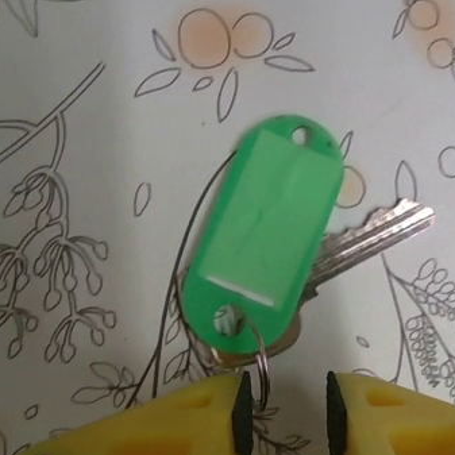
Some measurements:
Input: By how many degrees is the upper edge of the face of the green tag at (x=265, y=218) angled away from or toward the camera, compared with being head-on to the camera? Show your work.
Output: Normal (right, down, forward): (-0.13, -0.06, -0.99)
Result: 4° away
